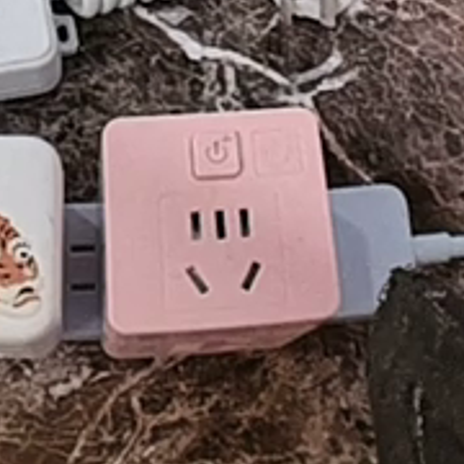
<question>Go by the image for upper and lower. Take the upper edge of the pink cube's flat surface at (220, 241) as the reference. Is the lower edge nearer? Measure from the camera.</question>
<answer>Yes.</answer>
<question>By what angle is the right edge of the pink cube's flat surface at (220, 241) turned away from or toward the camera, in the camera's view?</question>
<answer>8 deg away.</answer>
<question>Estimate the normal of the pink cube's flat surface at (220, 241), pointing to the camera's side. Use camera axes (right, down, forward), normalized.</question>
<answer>[0.15, -0.23, -0.96]</answer>
